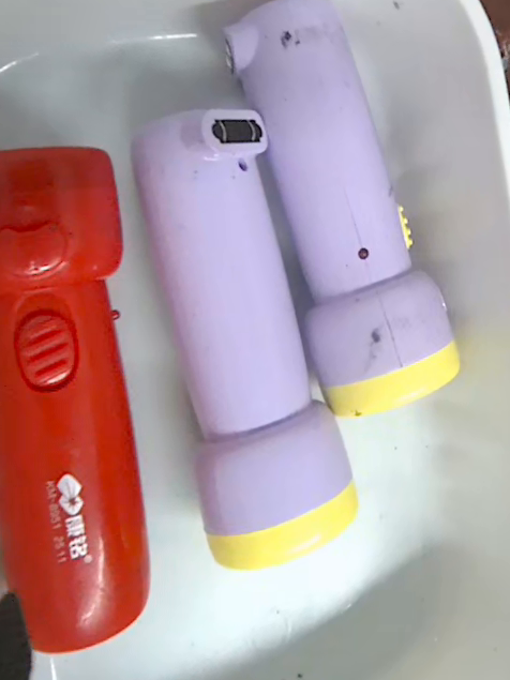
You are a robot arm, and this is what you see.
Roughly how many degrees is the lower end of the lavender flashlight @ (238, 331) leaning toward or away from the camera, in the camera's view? Away by 3°.
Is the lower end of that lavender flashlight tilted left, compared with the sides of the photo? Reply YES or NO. NO
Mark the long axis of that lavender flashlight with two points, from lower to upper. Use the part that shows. (299, 556) and (180, 114)
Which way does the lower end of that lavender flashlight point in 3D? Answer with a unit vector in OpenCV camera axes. (0.29, 0.96, 0.06)
